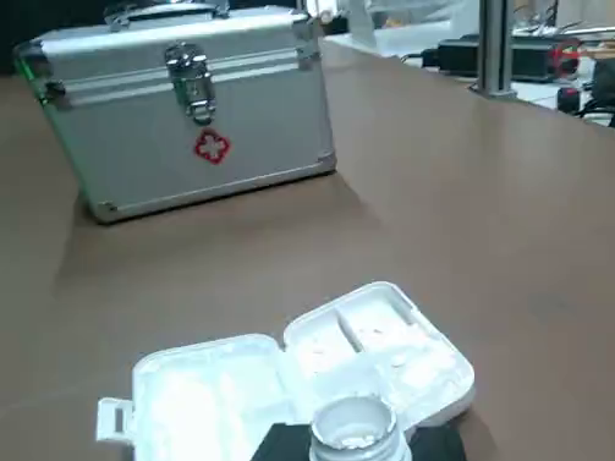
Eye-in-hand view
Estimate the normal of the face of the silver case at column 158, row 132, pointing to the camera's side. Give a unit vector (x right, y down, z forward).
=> (0.25, 0.40, -0.88)
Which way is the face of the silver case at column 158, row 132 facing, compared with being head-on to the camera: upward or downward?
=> downward
